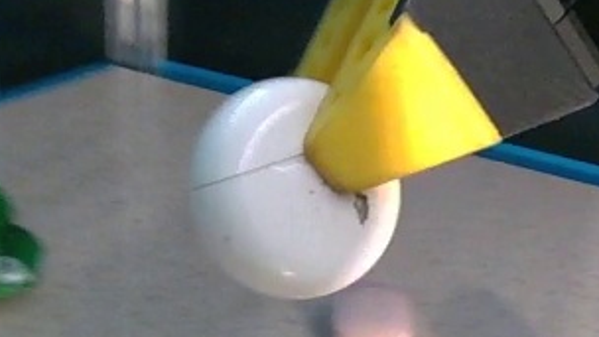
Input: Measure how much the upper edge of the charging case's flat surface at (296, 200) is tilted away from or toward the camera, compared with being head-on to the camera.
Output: 7° away
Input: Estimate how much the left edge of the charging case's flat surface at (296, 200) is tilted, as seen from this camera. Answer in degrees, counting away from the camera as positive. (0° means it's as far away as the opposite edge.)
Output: -25
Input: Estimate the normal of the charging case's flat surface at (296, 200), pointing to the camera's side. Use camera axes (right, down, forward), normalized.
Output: x=0.42, y=-0.15, z=-0.89
